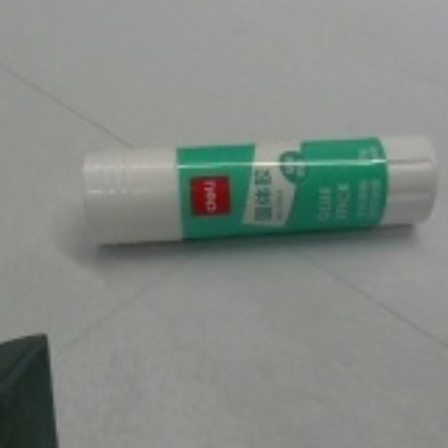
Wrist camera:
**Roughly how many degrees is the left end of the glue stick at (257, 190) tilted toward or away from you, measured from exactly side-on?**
6° toward.

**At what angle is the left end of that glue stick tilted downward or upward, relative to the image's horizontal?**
3° down.

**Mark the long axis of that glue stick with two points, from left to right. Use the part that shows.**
(84, 200) and (435, 179)

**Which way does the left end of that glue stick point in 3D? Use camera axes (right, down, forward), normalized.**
(-1.00, 0.06, -0.05)

